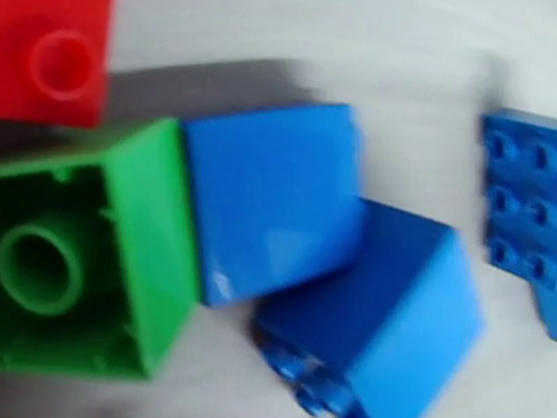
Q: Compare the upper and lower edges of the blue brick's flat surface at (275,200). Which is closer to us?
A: Upper
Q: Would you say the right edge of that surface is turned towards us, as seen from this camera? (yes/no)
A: No
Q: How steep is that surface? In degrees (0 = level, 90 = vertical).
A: 2°
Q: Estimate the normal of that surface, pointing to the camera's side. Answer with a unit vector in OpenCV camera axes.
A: [0.61, 0.15, -0.78]
